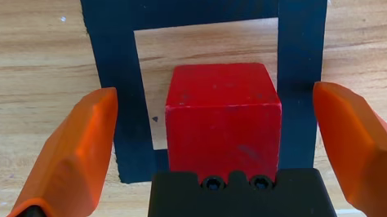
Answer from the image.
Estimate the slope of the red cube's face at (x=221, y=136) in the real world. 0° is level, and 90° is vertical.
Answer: 1 degree
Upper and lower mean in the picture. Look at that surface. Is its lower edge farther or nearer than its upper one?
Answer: Farther
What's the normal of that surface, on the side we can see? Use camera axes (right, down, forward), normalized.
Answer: x=-0.05, y=0.46, z=-0.88
